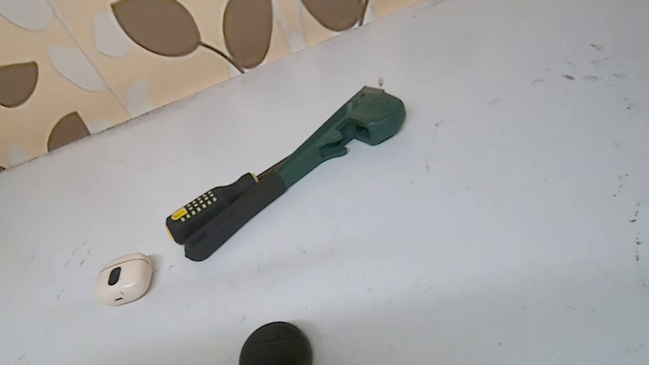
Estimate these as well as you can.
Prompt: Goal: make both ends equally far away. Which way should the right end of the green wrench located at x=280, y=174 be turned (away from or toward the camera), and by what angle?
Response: turn it toward the camera by 10°

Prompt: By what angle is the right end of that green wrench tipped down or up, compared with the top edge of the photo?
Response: up by 33°

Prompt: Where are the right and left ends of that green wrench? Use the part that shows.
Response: x=399, y=96 and x=175, y=243

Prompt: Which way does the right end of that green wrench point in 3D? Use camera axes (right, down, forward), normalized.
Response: (0.84, -0.49, 0.24)

